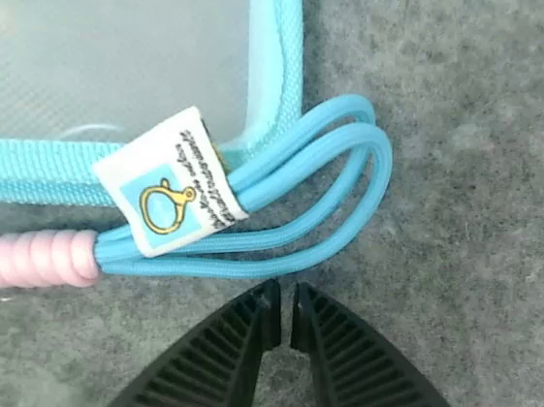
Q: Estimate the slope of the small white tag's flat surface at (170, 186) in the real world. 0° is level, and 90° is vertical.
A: 23°
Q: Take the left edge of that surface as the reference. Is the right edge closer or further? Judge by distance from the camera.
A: closer
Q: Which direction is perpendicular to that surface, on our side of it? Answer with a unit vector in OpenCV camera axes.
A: (-0.14, 0.22, -0.97)
